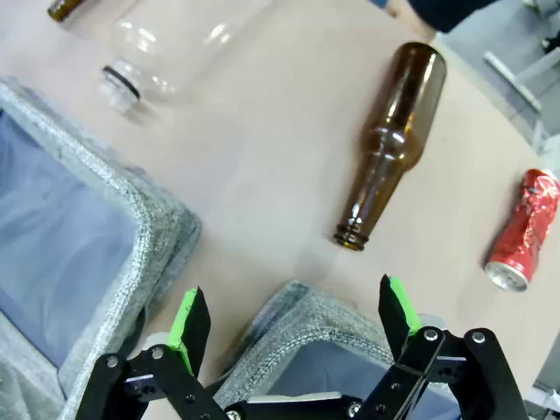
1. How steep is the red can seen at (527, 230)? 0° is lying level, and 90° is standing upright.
1°
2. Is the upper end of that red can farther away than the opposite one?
Yes
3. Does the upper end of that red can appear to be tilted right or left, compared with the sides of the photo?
Right
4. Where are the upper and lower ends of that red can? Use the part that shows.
(548, 172) and (500, 286)
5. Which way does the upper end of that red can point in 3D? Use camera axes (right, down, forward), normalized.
[0.63, -0.77, 0.15]
